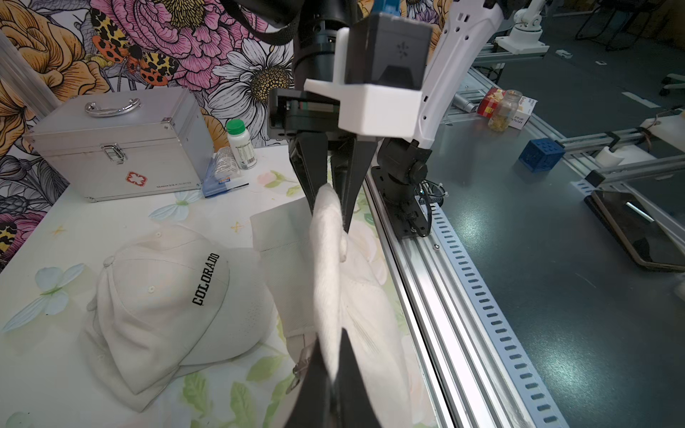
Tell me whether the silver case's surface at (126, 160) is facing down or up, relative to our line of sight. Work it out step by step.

Normal (right, down, forward): (0.17, 0.75, -0.64)
Result: Down.

